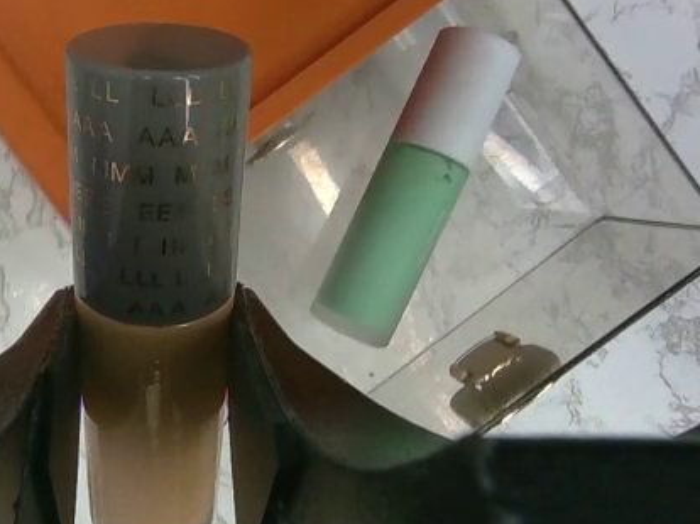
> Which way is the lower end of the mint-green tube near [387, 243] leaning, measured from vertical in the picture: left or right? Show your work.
Ends: lower [345, 333]; upper [431, 149]
Result: left
